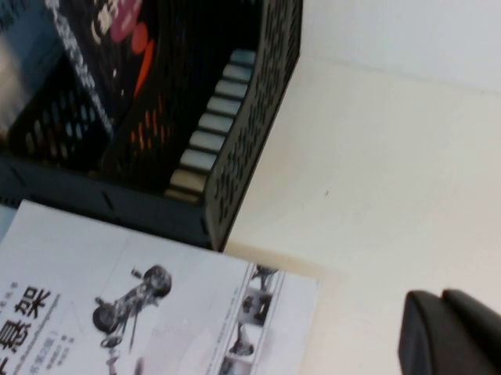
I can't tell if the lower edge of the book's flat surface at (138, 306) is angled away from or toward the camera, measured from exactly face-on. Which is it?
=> toward
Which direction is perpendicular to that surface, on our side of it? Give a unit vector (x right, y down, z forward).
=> x=-0.05, y=-0.53, z=-0.85
